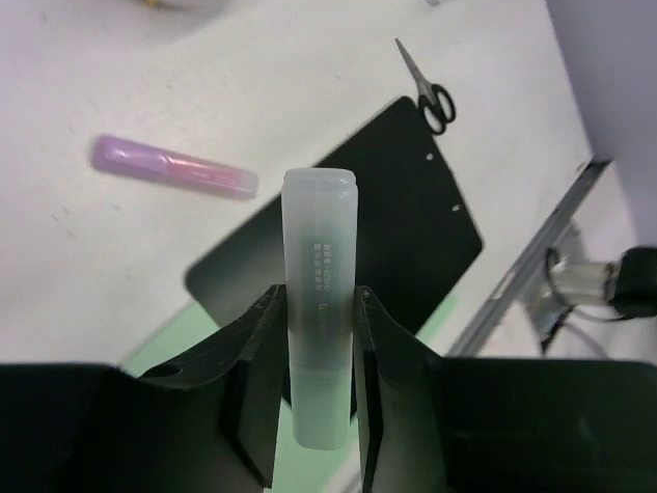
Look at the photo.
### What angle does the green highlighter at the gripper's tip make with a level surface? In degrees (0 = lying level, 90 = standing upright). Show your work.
Ends: upper [320, 168]; lower [318, 450]
Axis, lower to upper (right, down, forward): (0.01, -0.92, -0.40)
Up: (0.56, -0.01, -0.83)
Result: 21 degrees

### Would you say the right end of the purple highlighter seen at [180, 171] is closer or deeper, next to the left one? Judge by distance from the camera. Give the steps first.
Ends: right [257, 189]; left [93, 150]
Axis, left to right (right, down, forward): (0.80, 0.13, 0.59)
Result: deeper

